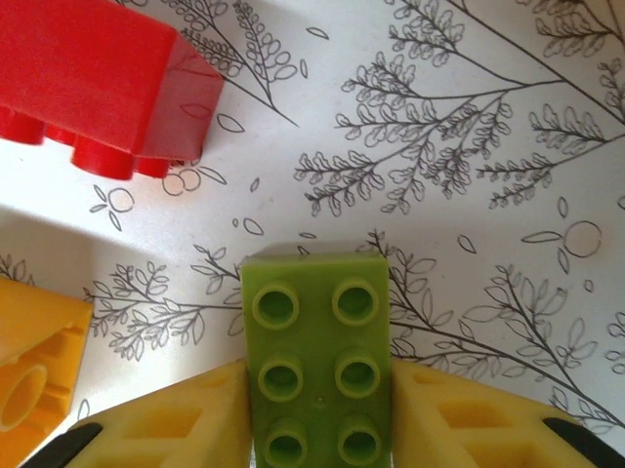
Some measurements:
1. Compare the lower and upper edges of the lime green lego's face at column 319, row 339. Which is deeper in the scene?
the lower edge
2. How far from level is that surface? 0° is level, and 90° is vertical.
1 degree
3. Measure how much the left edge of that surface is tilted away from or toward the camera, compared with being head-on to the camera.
2 degrees toward the camera
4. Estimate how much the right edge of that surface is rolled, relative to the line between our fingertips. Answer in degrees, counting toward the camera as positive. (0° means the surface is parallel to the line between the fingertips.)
-1
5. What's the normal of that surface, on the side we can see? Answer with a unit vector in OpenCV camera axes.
x=0.01, y=0.14, z=-0.99
